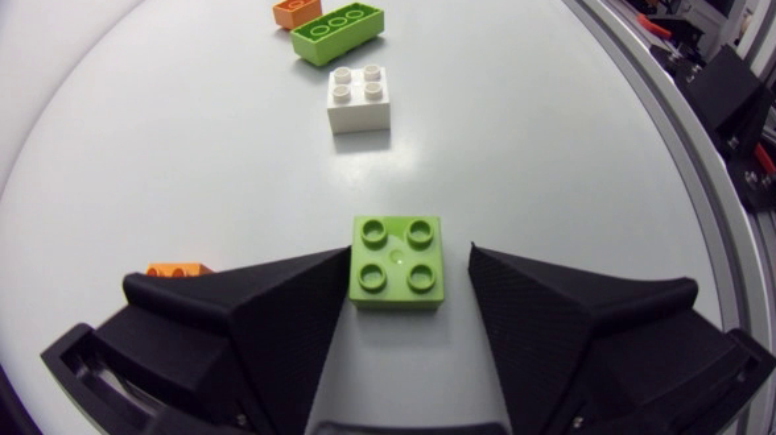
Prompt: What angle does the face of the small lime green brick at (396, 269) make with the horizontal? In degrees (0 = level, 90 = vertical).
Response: 1°

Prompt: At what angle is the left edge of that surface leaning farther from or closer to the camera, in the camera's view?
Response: 1° farther from the camera

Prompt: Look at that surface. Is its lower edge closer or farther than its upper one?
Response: Closer

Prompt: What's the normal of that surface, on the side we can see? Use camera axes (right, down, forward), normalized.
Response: x=-0.04, y=-0.44, z=-0.90

